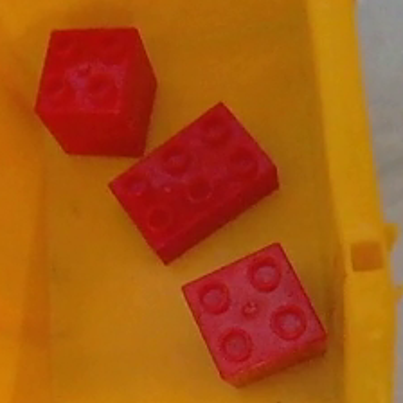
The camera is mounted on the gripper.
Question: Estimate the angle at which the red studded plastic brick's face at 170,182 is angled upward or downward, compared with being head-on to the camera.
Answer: up by 21°

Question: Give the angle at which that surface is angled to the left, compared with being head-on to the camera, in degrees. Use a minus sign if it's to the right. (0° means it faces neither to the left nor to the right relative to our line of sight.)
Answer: 7

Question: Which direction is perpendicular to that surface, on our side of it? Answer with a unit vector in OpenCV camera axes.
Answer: [-0.08, -0.33, -0.94]

